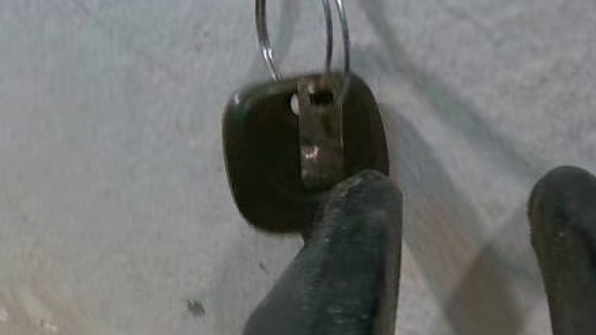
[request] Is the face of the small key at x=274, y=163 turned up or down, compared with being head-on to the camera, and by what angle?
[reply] 17 degrees down
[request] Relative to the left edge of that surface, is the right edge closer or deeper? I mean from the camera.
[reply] Closer
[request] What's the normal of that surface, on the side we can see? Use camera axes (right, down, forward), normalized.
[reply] x=-0.20, y=0.30, z=-0.93
